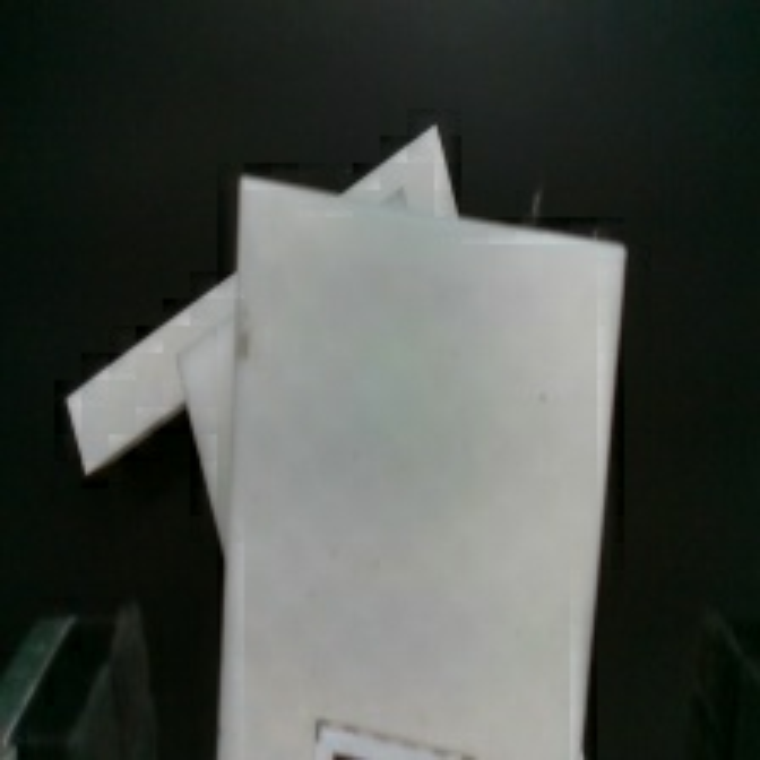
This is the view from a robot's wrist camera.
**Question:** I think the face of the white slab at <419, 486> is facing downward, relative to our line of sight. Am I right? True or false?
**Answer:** true

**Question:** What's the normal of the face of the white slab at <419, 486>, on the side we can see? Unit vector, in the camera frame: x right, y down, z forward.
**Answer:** [0.00, 0.17, -0.99]

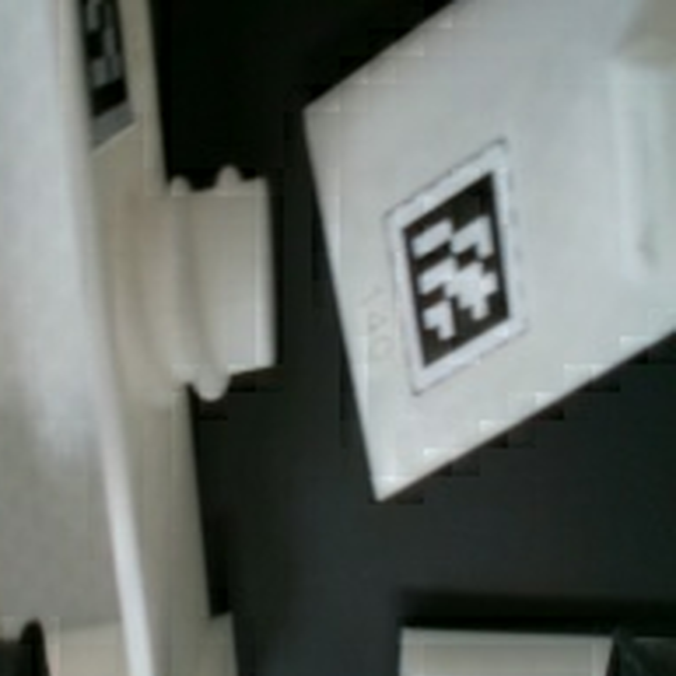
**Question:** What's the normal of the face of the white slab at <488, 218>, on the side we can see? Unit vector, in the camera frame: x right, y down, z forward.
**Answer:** [0.06, 0.32, -0.95]

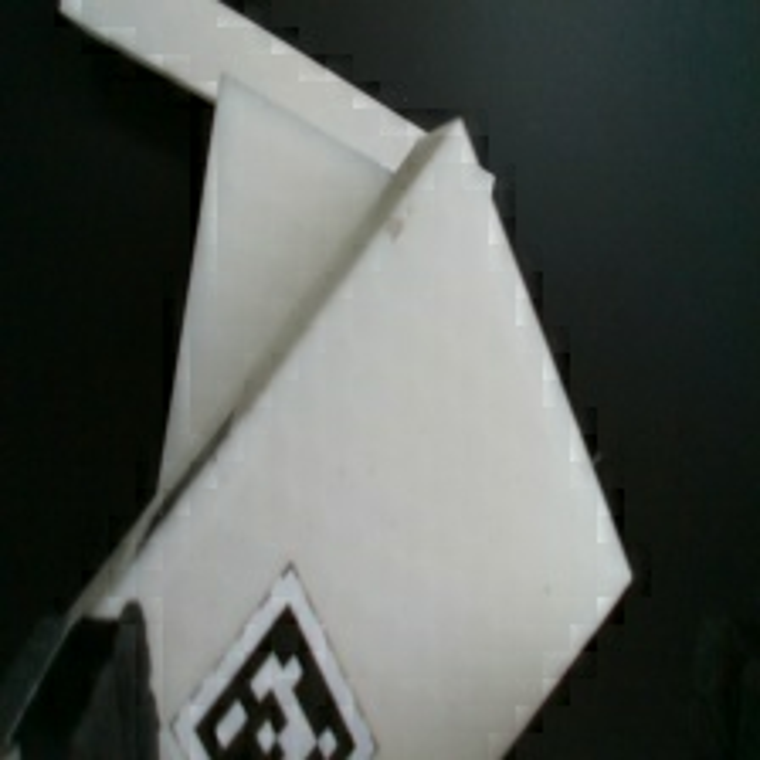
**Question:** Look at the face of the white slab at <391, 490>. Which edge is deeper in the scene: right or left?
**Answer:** right

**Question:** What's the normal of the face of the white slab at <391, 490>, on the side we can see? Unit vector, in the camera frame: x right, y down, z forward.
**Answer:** [0.11, 0.16, -0.98]

